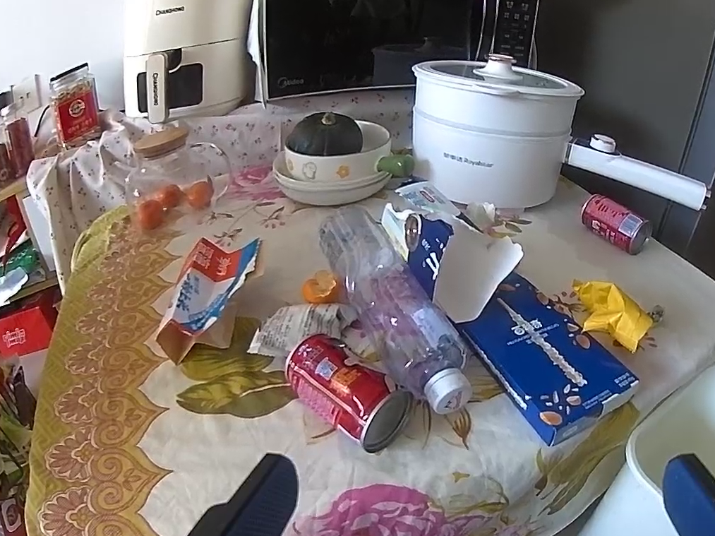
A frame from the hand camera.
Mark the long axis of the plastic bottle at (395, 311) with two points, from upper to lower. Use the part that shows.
(337, 210) and (456, 410)

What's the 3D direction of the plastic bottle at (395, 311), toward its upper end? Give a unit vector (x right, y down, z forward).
(-0.35, -0.62, 0.70)

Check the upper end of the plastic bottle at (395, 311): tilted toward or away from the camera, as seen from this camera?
Away

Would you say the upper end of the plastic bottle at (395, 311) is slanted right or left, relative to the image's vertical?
Left

